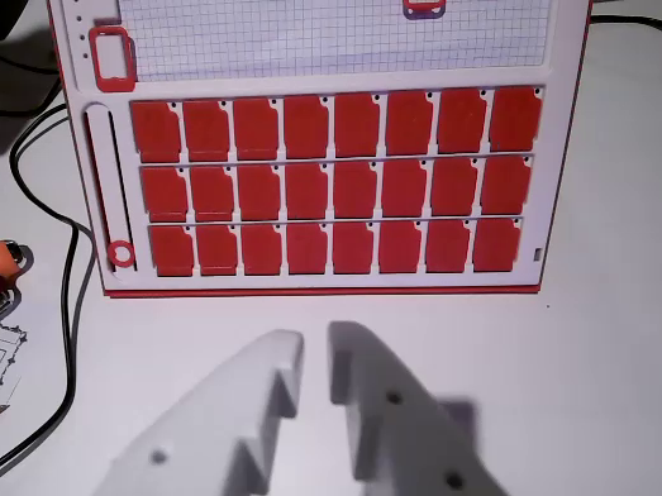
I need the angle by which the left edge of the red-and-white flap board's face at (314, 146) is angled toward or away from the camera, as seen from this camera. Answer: toward by 2 degrees
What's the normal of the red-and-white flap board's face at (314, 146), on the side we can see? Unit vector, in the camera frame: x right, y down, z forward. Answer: (0.07, 0.28, -0.96)
